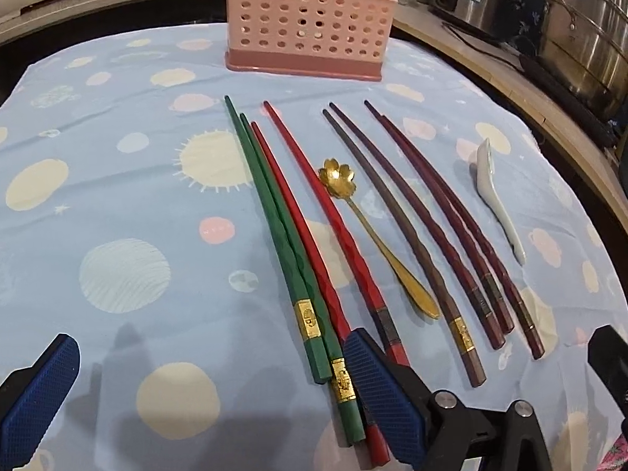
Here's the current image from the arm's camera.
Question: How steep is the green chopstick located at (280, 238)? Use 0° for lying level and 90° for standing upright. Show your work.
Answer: Ends: upper (226, 96); lower (324, 383)
Axis, lower to upper (right, down, forward): [-0.33, -0.77, 0.55]
Up: [0.22, -0.61, -0.76]
Result: 1°

